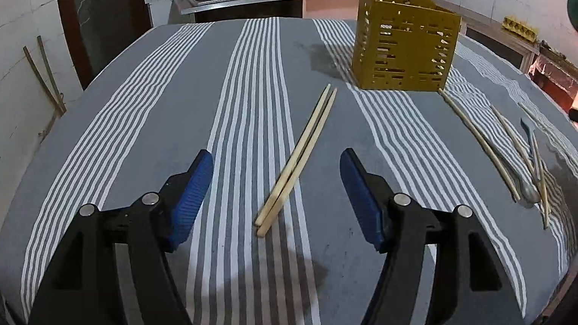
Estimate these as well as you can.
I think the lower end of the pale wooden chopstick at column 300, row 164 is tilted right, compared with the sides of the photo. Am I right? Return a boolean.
False
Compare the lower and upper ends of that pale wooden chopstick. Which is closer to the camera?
Lower.
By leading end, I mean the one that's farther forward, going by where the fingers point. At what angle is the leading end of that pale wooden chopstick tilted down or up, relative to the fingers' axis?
17 degrees up.
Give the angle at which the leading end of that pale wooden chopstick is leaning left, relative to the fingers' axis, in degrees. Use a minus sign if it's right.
-27
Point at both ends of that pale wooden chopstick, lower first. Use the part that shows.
column 259, row 237 and column 337, row 89
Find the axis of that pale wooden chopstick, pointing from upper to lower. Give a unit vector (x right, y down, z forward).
(-0.39, 0.68, -0.62)
